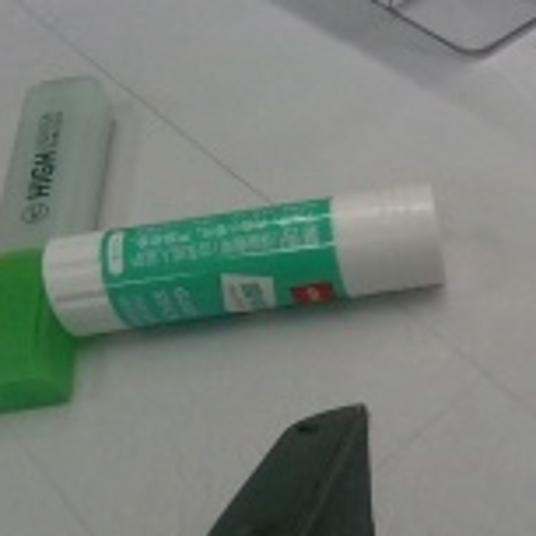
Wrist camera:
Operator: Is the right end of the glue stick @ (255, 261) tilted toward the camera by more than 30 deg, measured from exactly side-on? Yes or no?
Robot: No
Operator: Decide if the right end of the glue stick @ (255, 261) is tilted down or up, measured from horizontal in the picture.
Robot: Up
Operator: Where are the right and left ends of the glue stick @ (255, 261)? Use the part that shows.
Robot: (440, 235) and (46, 291)
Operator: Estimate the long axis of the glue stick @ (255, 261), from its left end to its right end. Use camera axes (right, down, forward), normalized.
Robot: x=0.96, y=-0.17, z=-0.21
